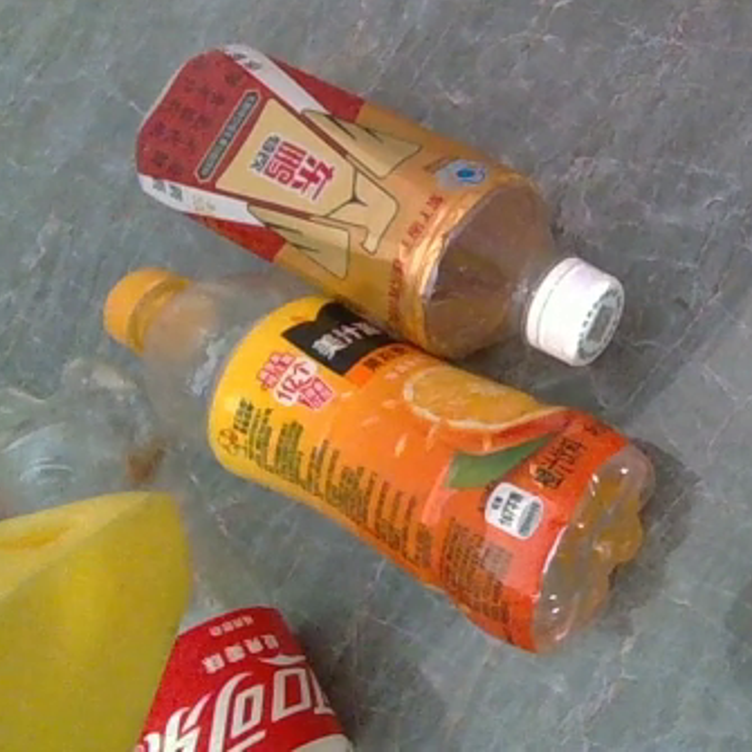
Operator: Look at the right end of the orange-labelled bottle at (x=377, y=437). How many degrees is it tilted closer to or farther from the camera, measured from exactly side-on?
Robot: 38° closer
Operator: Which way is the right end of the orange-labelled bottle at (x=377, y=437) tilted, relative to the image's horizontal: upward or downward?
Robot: Down
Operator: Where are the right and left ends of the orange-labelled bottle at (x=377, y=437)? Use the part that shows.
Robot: (x=625, y=576) and (x=114, y=287)
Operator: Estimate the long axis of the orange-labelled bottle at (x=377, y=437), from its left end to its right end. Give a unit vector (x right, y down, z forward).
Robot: [0.71, 0.39, -0.59]
